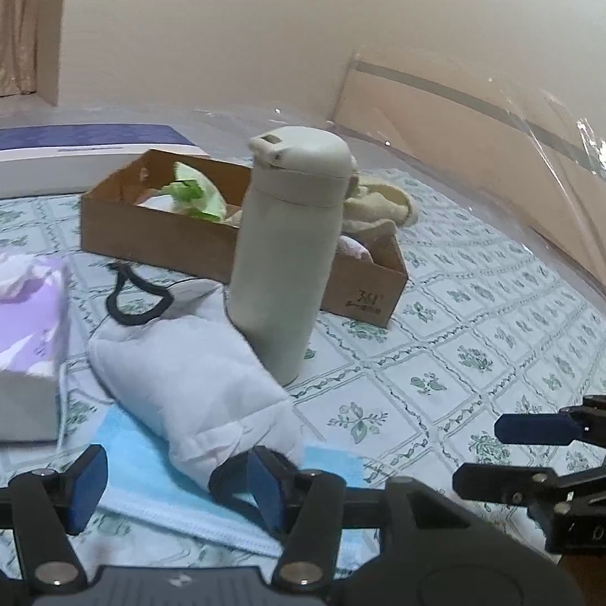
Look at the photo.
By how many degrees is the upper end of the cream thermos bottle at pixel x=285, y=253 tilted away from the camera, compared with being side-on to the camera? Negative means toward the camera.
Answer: -25
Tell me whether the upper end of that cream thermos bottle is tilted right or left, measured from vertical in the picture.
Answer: Right
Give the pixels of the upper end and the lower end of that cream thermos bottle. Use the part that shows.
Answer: x=304, y=126 and x=261, y=380
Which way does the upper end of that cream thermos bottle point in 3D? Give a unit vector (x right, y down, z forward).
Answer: (0.20, -0.86, -0.48)
